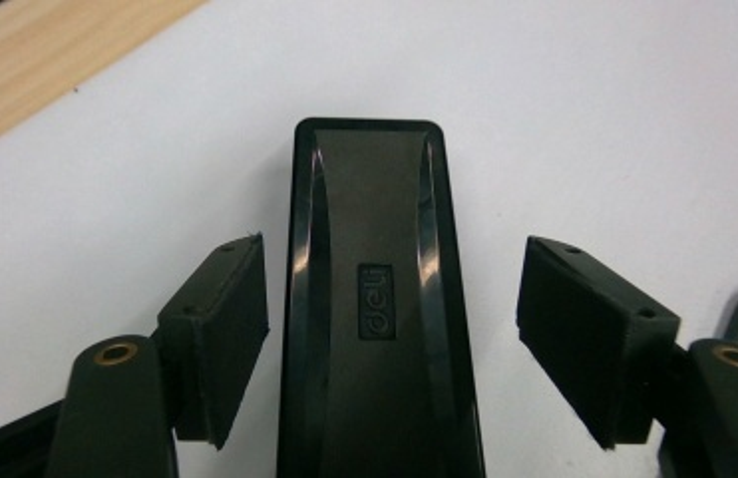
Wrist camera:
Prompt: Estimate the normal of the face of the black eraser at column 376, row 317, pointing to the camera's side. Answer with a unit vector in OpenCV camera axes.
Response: x=0.08, y=-0.40, z=-0.91

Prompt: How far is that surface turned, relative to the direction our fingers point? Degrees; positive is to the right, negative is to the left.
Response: 4

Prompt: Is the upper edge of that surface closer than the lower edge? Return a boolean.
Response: False

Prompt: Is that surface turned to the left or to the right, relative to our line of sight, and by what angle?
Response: To the right by 6 degrees.

